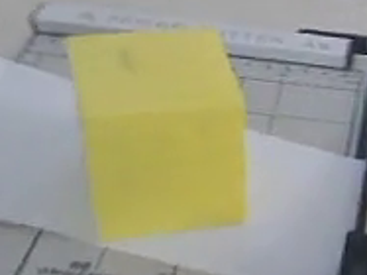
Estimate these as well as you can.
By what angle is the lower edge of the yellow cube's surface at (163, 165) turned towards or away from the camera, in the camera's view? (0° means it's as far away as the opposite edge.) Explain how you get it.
Normal (right, down, forward): x=0.16, y=0.56, z=-0.81
Result: 36 deg away.
